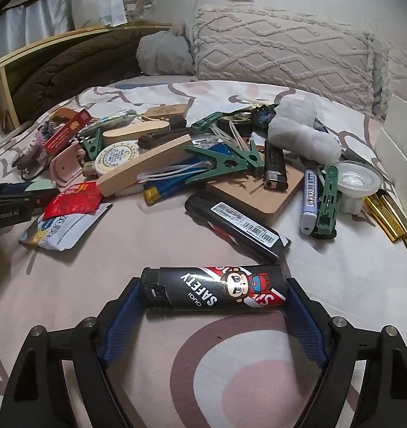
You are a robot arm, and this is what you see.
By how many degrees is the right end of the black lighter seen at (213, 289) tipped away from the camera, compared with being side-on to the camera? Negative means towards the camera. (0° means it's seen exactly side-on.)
0
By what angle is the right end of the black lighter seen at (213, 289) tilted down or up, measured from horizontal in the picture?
2° up
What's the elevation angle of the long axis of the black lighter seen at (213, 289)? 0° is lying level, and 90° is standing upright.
1°
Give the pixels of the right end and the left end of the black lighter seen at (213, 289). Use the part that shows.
(286, 284) and (140, 288)
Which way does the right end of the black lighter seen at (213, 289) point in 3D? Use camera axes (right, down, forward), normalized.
x=1.00, y=-0.03, z=-0.03
